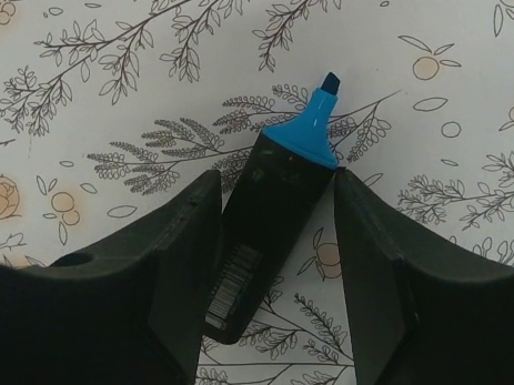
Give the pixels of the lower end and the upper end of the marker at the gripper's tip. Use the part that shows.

<217, 340> and <332, 73>

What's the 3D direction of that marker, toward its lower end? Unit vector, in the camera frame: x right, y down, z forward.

(-0.37, 0.88, 0.30)

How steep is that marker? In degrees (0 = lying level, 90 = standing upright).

1 deg.

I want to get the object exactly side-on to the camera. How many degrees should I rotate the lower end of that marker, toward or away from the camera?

Turn it 19 deg toward the camera.

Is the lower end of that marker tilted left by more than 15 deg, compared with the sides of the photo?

Yes.

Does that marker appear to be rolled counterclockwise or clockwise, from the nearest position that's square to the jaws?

Clockwise.

